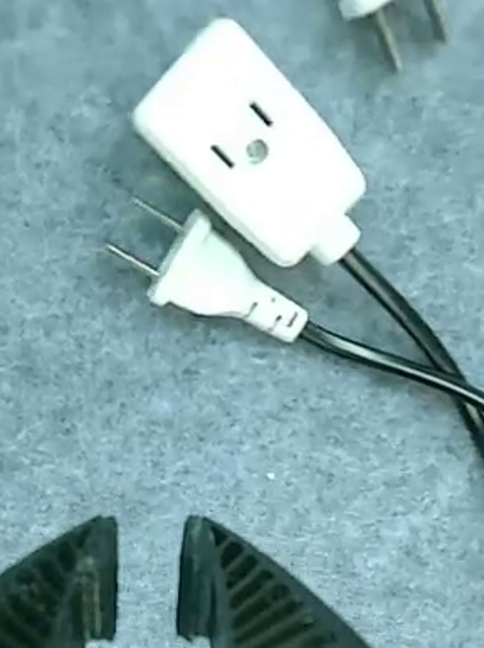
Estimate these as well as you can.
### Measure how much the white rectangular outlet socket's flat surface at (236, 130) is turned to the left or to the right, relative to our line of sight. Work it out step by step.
Normal (right, down, forward): (0.22, 0.23, -0.95)
Result: 12 degrees to the right

